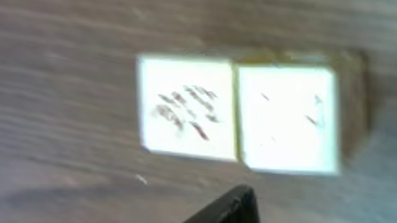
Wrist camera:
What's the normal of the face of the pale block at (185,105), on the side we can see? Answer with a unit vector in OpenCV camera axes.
x=-0.55, y=0.21, z=-0.81

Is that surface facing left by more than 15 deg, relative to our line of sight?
yes

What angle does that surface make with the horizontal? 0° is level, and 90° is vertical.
2 deg

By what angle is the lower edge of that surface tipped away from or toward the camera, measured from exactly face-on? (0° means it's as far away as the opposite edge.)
away by 14 deg

